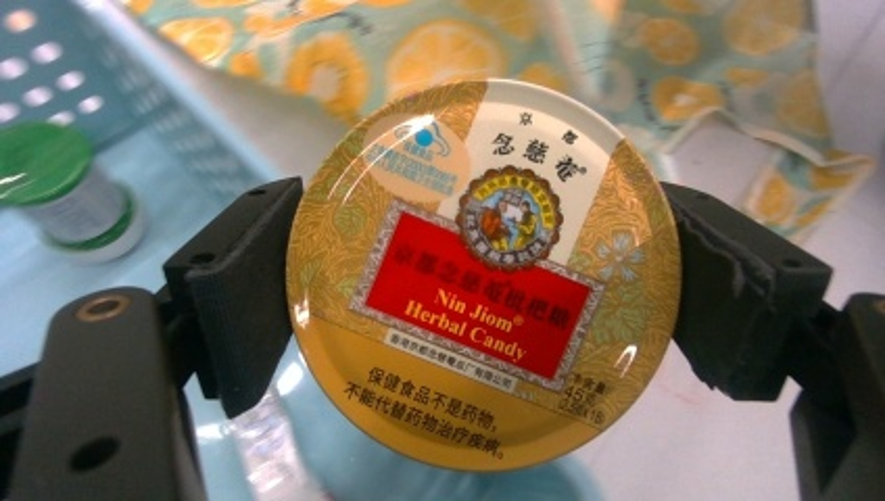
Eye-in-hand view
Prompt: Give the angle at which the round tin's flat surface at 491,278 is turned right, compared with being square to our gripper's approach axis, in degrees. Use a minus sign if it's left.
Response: 0

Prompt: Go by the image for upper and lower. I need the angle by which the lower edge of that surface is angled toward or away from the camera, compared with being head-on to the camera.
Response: Away from the camera by 7 degrees.

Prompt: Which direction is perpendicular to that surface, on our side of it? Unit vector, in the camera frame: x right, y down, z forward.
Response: (0.00, 0.06, -1.00)

